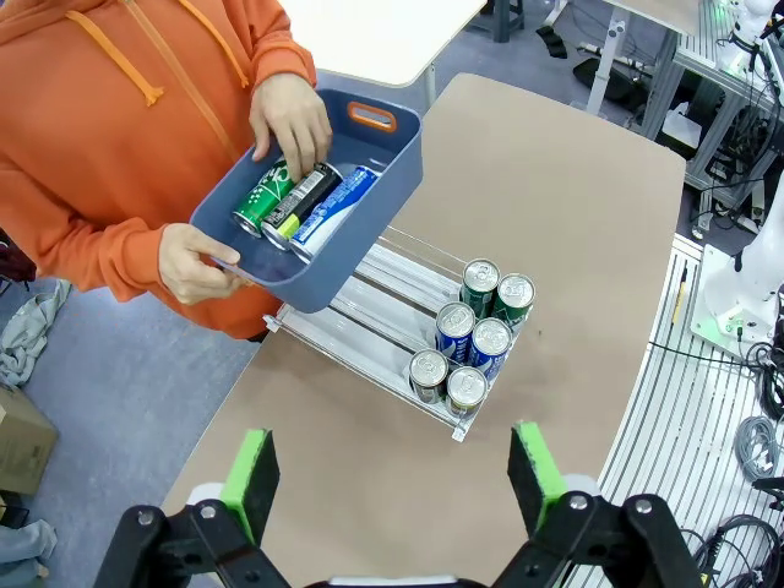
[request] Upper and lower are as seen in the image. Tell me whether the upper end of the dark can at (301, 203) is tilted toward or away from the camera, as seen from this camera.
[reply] away from the camera
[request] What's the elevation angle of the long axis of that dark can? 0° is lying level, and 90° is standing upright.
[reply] 2°
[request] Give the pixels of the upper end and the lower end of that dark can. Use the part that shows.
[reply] (335, 169) and (267, 238)
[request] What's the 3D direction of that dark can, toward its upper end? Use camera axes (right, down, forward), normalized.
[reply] [0.62, -0.74, 0.26]
